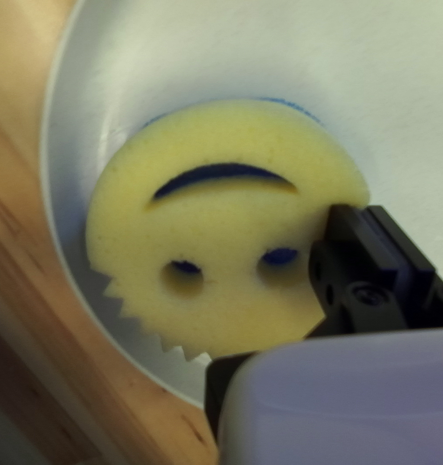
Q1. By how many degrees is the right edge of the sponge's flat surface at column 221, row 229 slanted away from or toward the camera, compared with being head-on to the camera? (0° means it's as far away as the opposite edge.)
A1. Away by 1 degree

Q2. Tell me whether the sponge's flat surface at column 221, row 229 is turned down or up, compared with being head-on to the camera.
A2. Down

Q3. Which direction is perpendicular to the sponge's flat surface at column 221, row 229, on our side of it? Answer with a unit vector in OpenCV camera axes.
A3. [0.02, 0.46, -0.89]

